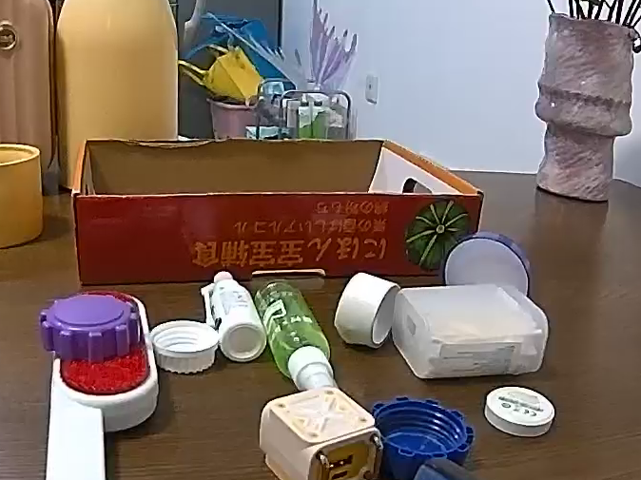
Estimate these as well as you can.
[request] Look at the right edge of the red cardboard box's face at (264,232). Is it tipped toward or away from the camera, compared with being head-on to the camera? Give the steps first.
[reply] Normal (right, down, forward): [0.28, 0.37, -0.89]
Result: Away from the camera
